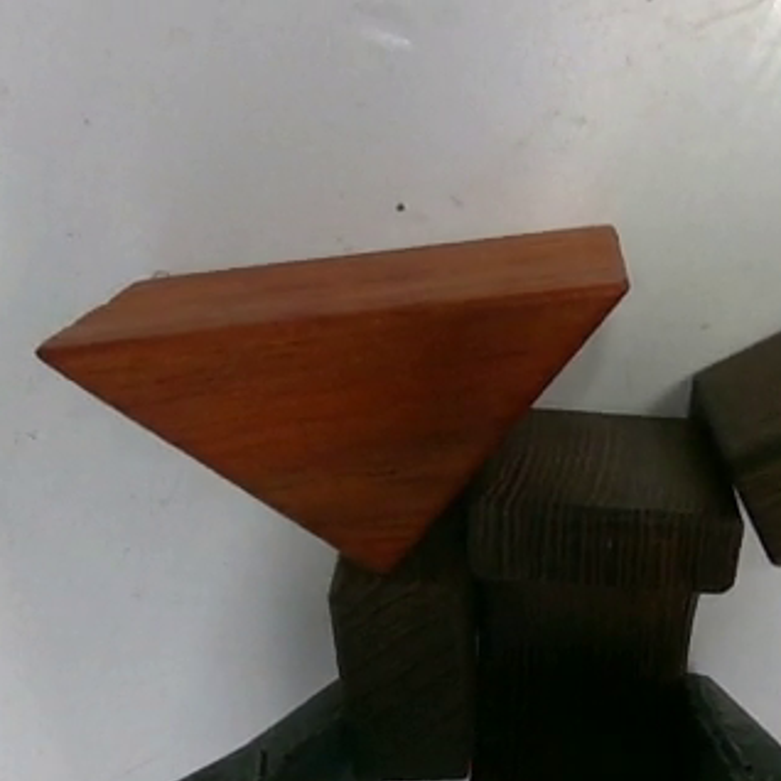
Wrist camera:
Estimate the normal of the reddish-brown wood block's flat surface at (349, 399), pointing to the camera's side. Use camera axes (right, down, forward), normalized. (-0.09, 0.38, -0.92)
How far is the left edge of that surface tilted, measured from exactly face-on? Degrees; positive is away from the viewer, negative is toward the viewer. 8
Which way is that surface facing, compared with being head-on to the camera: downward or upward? downward
